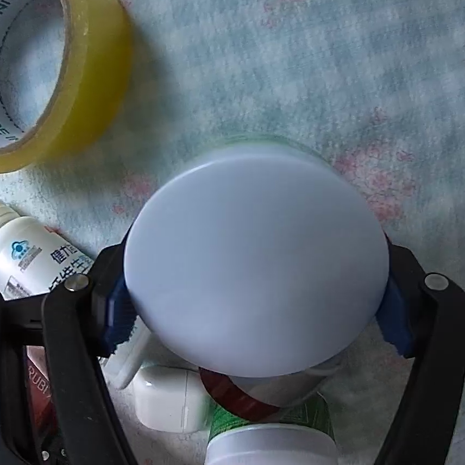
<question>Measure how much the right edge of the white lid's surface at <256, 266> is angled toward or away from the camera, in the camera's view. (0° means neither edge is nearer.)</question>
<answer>0 degrees</answer>
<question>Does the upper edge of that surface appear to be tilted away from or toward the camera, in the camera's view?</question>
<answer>Toward the camera</answer>
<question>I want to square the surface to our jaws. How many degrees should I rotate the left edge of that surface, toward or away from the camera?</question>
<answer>Turn it toward the camera by 1 degree</answer>
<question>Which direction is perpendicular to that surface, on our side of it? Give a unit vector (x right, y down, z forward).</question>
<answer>x=-0.08, y=0.34, z=-0.94</answer>
